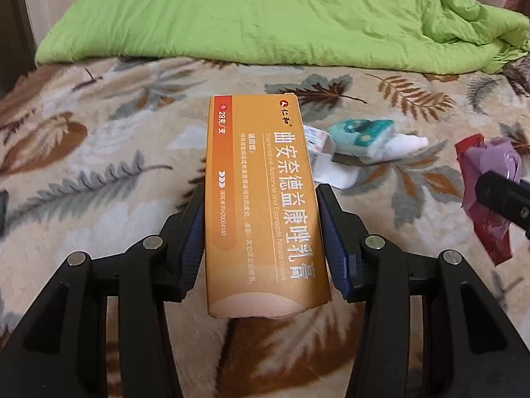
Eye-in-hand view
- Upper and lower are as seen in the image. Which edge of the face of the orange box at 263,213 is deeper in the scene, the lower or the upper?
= Upper
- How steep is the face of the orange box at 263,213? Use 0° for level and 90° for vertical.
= 17°
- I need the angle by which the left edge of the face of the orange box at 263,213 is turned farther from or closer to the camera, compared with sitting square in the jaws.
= Closer by 5°
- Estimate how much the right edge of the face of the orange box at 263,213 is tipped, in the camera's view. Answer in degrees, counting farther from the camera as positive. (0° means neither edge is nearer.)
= 6
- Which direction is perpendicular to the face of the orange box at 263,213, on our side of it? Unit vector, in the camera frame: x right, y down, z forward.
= [0.11, -0.37, -0.92]
